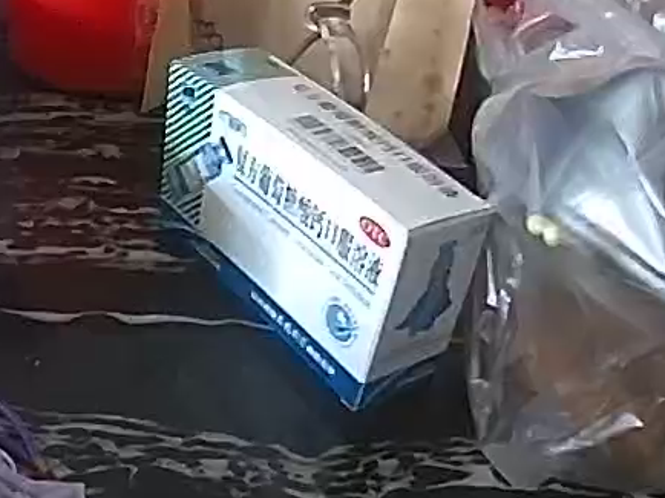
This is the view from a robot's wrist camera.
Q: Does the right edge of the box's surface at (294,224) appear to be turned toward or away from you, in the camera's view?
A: Toward me.
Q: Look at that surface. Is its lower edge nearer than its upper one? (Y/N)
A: N
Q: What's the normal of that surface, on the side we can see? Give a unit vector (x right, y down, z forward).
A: [-0.74, 0.22, -0.64]
